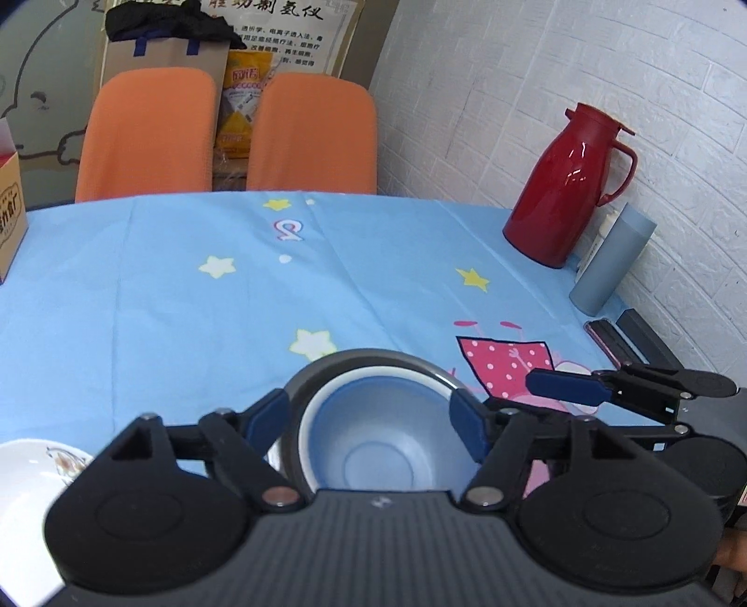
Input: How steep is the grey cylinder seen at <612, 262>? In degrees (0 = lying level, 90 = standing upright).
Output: 88 degrees
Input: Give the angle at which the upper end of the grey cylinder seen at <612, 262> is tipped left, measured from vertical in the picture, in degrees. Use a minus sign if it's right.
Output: -33
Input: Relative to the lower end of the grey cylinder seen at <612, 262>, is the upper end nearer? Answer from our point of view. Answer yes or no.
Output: Yes
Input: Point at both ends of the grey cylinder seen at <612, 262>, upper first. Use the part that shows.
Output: <642, 212> and <579, 310>
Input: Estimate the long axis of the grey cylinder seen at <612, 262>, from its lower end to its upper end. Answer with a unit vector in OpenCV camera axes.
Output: (0.24, -0.74, -0.63)
